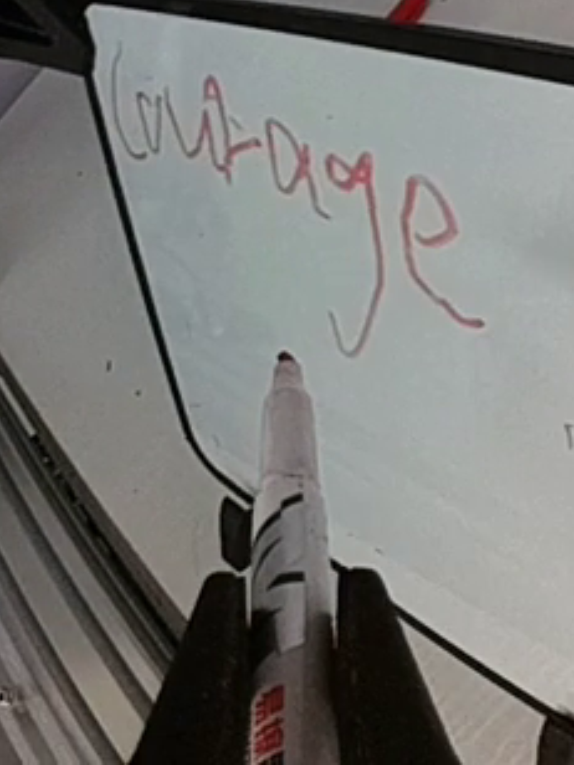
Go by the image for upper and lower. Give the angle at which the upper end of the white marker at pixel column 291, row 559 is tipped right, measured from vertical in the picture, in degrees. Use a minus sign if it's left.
-1

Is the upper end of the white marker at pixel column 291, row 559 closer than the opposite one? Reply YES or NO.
NO

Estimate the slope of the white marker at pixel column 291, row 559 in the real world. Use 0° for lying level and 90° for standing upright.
27°.

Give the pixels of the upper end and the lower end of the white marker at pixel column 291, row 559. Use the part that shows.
column 289, row 353 and column 294, row 764

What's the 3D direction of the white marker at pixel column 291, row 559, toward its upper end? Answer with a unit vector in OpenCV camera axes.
[0.00, -0.53, 0.85]

